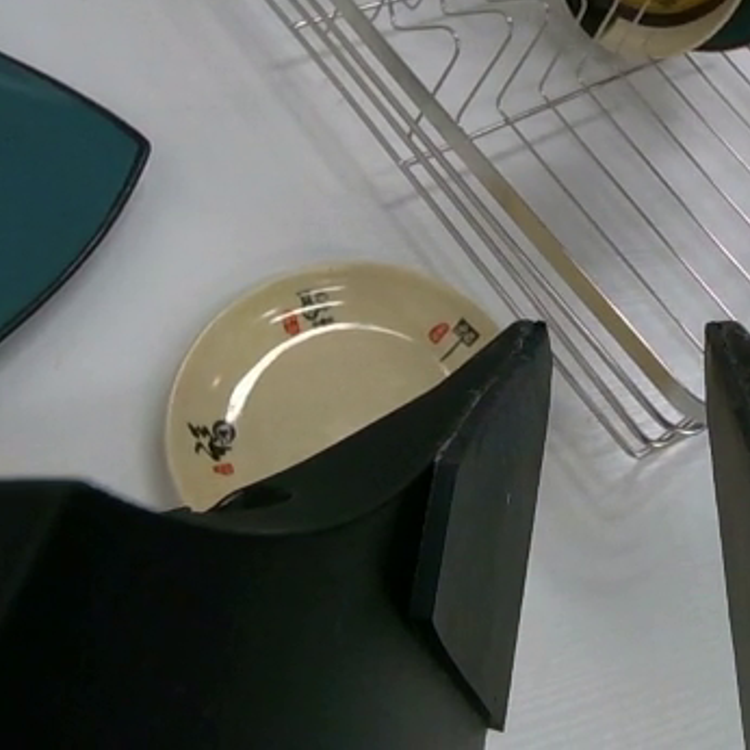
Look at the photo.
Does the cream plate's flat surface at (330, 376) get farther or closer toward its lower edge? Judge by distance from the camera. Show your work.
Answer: Normal (right, down, forward): [0.05, -0.41, -0.91]
Result: closer
